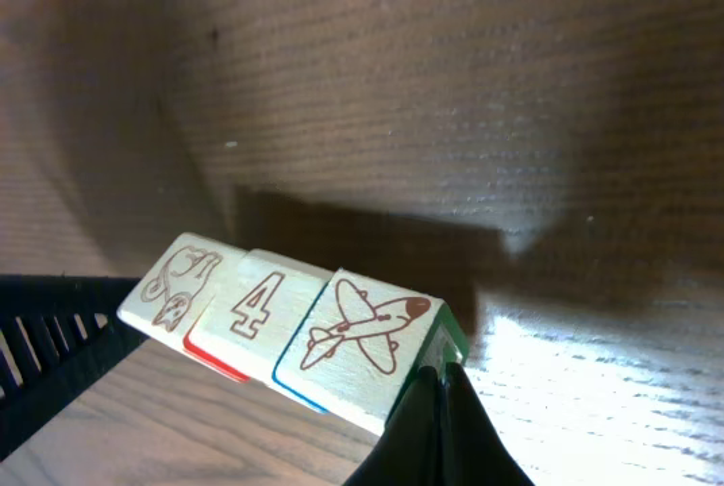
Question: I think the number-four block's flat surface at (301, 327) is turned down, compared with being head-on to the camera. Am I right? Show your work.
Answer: Normal (right, down, forward): (-0.36, -0.55, -0.76)
Result: Nope

